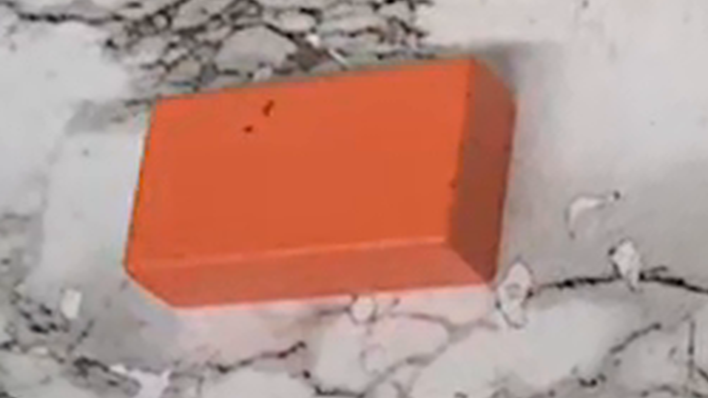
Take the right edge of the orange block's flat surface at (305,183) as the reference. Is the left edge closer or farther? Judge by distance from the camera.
Farther
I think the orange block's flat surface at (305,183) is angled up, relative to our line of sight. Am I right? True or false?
True
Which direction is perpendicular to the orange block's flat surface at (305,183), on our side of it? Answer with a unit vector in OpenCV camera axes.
[-0.52, -0.43, -0.74]
